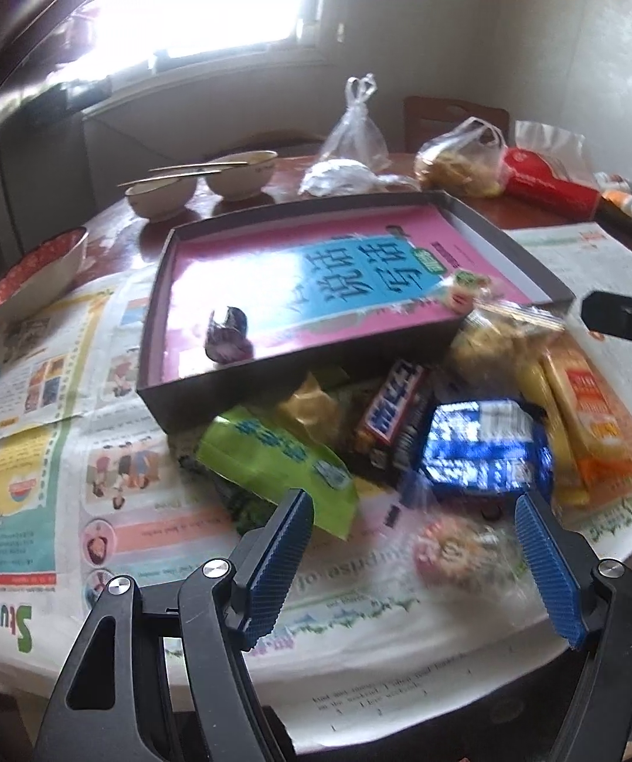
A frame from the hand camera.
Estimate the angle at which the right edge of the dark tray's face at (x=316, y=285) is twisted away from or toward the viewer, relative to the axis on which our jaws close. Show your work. Normal (right, down, forward): [-0.08, -0.65, -0.76]
Line between the fingertips: [0.96, 0.00, -0.27]
Result: 7 deg away.
